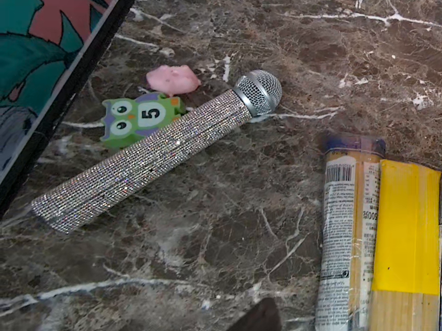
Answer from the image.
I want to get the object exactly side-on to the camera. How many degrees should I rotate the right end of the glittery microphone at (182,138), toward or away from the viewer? Turn it away from the viewer by 3 degrees.
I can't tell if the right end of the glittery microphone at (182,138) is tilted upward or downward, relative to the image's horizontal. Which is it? Up.
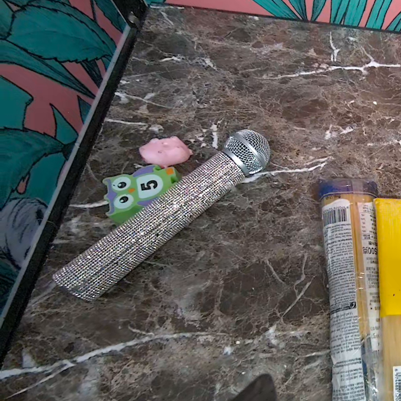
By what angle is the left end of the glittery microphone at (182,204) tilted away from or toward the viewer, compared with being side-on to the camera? 0 degrees.
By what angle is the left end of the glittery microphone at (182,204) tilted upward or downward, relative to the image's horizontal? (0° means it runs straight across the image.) Down by 37 degrees.
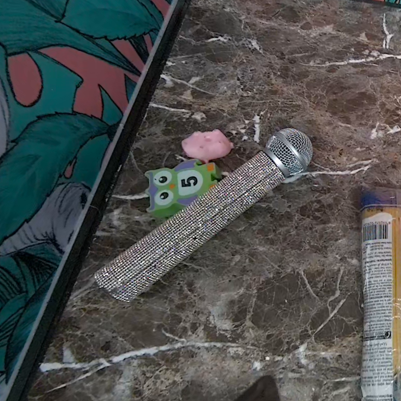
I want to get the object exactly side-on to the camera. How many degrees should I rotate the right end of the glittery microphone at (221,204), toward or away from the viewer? Turn it away from the viewer by 4 degrees.
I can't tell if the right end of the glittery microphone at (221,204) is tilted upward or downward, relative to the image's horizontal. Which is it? Up.
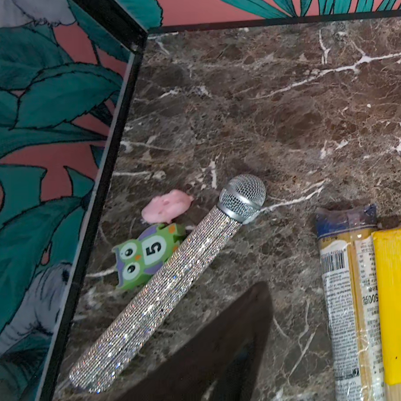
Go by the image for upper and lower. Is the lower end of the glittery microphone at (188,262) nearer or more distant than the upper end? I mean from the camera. More distant.
